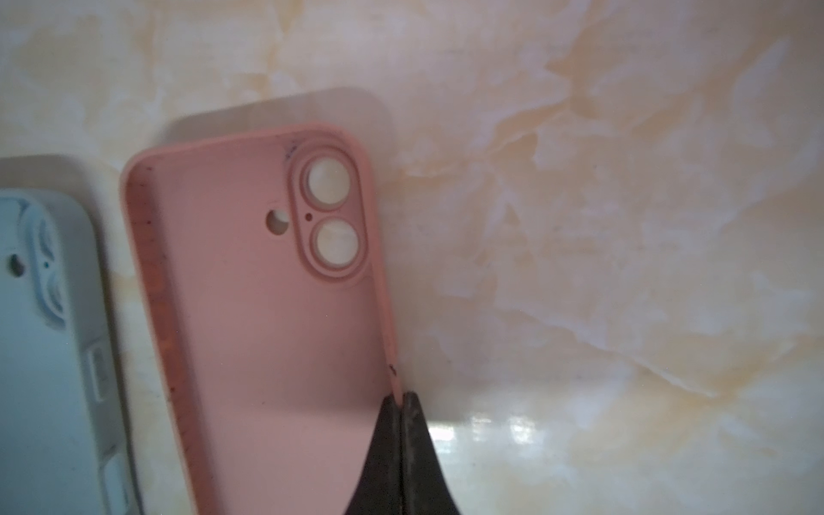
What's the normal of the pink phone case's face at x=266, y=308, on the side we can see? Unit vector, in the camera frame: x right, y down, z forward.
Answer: (-0.03, 0.17, -0.98)
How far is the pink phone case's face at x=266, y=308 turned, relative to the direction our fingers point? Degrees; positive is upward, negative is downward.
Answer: 19
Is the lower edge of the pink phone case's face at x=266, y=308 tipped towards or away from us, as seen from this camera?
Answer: Away from us
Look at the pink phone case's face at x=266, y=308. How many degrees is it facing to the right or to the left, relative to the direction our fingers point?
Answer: To the left by 5°
